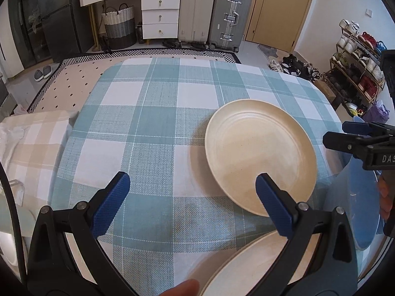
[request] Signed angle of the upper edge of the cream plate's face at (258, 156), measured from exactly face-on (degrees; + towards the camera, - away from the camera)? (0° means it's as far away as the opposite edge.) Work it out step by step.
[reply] Normal (right, down, forward): [0.10, -0.52, -0.85]
Result: -32
